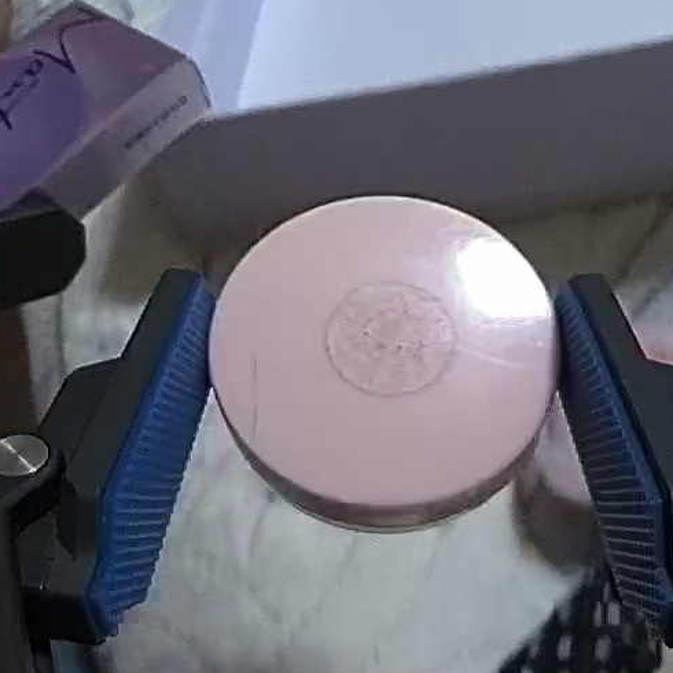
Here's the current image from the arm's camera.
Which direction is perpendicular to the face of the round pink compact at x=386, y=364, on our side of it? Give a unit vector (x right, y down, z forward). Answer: (-0.13, -0.42, -0.90)
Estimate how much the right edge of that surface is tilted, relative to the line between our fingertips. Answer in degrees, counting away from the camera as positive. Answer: -5
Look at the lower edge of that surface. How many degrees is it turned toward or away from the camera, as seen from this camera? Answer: 23 degrees toward the camera
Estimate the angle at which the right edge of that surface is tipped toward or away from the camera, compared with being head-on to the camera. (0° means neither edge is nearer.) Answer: 5 degrees toward the camera
